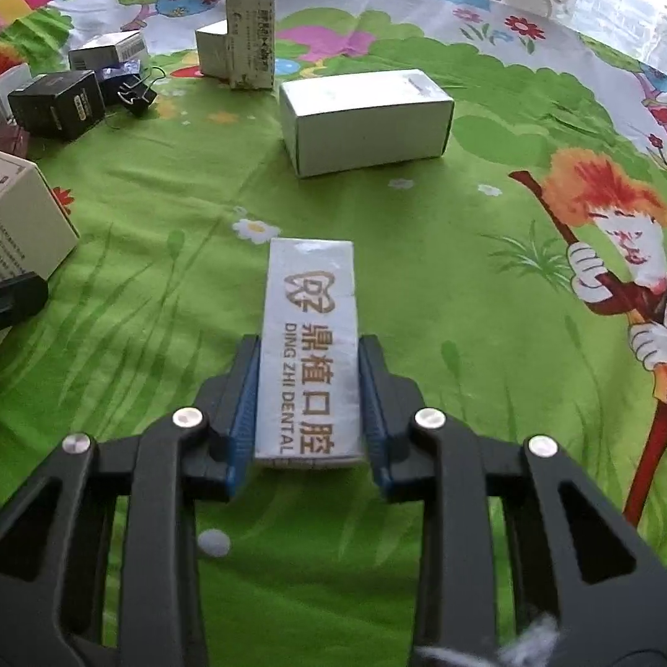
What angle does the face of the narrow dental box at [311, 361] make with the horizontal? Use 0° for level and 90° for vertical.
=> 1 degree
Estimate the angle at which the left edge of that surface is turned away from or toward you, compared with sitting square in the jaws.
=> 0 degrees
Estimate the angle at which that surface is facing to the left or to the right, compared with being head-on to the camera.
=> 1 degree right
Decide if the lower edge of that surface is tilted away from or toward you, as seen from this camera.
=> toward
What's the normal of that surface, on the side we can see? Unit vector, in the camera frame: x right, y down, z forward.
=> (0.07, -0.46, -0.88)
